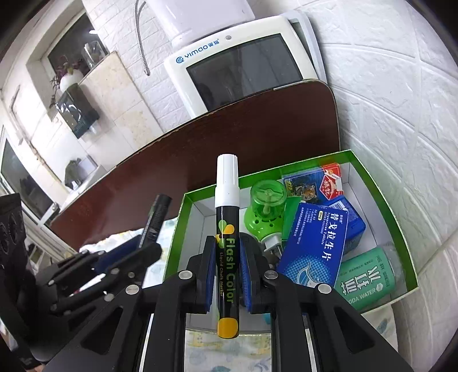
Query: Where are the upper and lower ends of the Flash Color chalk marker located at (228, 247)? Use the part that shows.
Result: (226, 154) and (229, 338)
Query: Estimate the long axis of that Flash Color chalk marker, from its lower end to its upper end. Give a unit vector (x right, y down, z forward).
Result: [-0.02, -0.94, 0.35]
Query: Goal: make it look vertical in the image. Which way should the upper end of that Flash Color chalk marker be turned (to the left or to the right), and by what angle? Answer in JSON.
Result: {"turn": "right", "degrees": 1}
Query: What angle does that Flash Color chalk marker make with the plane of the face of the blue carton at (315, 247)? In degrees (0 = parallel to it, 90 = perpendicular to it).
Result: 23°
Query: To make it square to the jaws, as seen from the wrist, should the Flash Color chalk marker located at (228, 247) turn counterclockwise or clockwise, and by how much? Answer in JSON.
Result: {"turn": "CW", "degrees": 1}
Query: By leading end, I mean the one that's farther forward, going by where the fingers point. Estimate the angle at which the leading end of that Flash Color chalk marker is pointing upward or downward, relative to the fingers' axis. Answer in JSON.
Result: {"direction": "up", "degrees": 58}
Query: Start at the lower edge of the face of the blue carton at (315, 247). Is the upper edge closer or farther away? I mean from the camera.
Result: Farther away
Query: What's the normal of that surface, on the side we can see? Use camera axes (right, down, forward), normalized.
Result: [-0.32, -0.66, -0.68]
